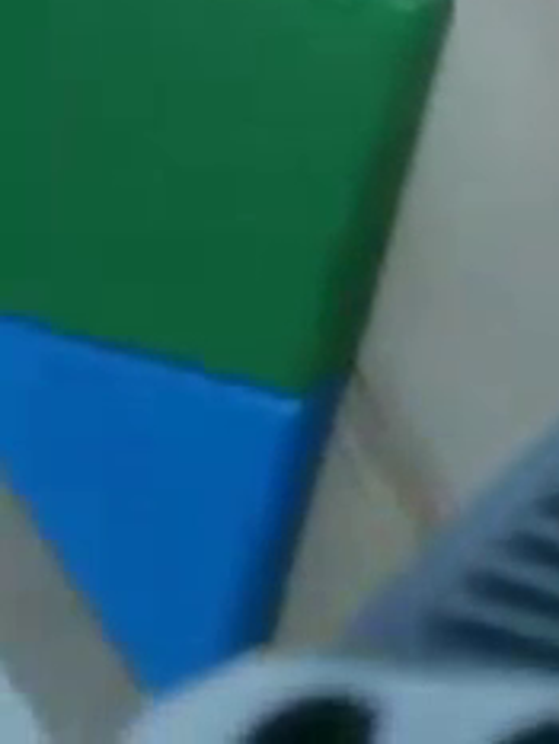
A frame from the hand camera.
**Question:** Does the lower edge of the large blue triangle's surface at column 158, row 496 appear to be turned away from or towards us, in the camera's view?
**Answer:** away

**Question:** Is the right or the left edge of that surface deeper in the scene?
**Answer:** left

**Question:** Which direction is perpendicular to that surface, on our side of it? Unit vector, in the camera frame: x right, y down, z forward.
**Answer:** (-0.40, 0.38, -0.83)

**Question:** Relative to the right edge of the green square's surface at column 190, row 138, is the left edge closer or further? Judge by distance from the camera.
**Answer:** further

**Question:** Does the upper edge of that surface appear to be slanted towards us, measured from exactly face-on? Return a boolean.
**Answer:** true

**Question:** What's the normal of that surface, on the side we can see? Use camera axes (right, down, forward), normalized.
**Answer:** (-0.38, 0.36, -0.85)

